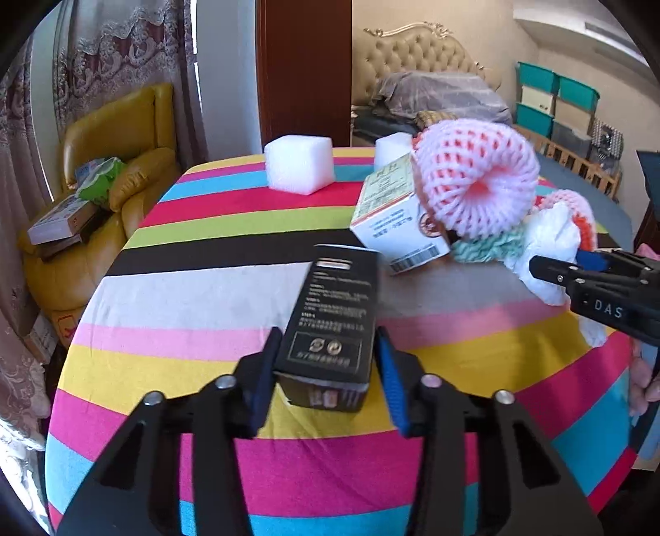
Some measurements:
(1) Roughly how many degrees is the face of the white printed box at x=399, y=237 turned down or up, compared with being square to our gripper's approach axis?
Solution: 28 degrees down.
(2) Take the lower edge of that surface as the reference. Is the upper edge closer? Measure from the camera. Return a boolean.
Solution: True
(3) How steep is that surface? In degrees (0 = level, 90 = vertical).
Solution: 90 degrees.
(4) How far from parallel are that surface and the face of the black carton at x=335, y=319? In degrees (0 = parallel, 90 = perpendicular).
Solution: 88 degrees.
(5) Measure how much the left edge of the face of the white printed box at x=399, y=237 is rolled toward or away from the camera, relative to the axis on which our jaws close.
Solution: 17 degrees away.
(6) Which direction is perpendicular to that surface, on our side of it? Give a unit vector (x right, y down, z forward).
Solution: x=-0.29, y=0.65, z=-0.70
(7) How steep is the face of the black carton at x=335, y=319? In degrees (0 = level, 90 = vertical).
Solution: 2 degrees.
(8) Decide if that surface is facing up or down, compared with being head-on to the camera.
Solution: Up.
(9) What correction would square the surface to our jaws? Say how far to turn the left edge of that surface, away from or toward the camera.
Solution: Turn it 1 degree toward the camera.
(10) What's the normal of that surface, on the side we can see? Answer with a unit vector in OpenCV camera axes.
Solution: x=0.01, y=-0.76, z=-0.65
